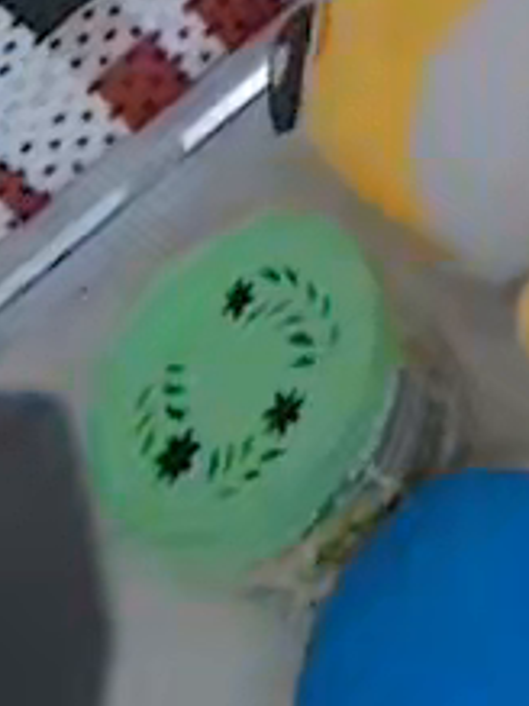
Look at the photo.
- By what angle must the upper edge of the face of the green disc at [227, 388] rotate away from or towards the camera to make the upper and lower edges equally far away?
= Turn it 25° towards the camera
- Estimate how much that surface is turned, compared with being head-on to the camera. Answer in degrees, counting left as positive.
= 34
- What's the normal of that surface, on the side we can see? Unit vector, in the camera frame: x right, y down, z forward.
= [-0.52, -0.36, -0.78]
